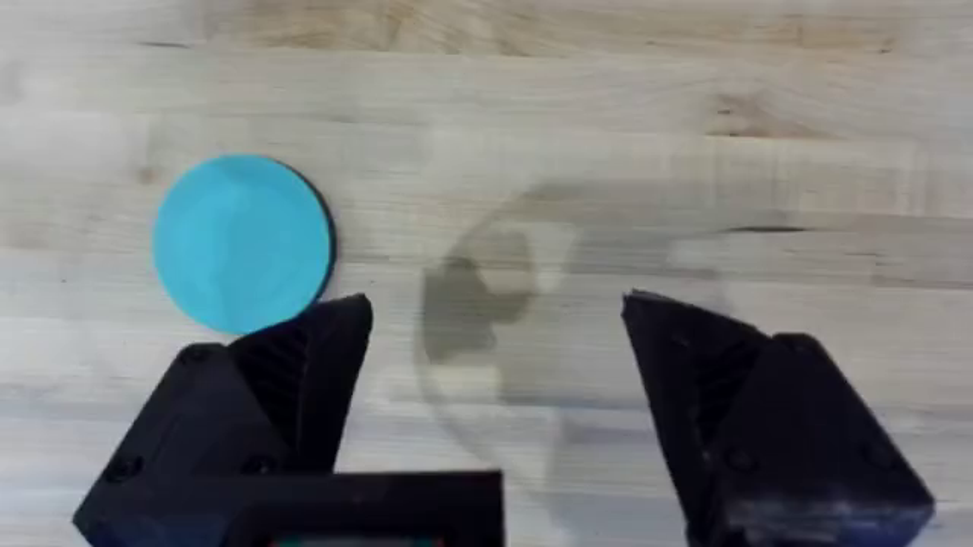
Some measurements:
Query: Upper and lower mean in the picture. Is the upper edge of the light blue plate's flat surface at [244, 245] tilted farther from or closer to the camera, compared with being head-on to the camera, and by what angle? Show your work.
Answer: Normal (right, down, forward): x=-0.05, y=0.05, z=-1.00
Result: 0 degrees
